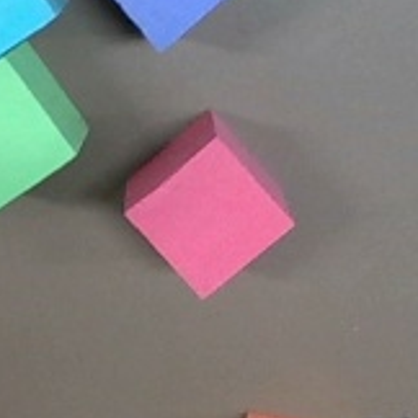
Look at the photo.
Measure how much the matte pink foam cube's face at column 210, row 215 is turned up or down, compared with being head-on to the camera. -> down by 18°
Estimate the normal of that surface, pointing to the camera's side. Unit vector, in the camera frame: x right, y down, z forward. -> [0.01, 0.30, -0.95]
